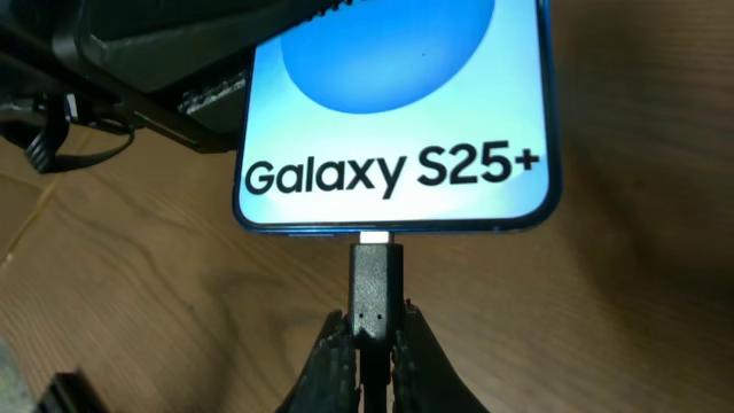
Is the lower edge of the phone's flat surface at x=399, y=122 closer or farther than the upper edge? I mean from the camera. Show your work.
Normal (right, down, forward): x=-0.29, y=-0.22, z=-0.93
Result: Closer
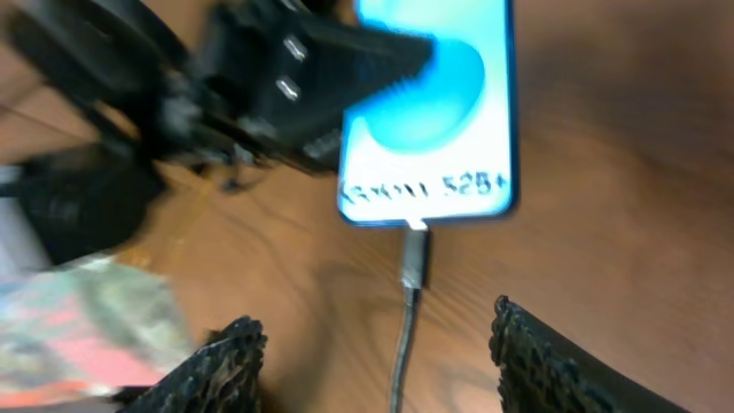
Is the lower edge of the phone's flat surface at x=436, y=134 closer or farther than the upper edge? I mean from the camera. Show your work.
Normal (right, down, forward): x=-0.51, y=-0.21, z=-0.84
Result: Closer
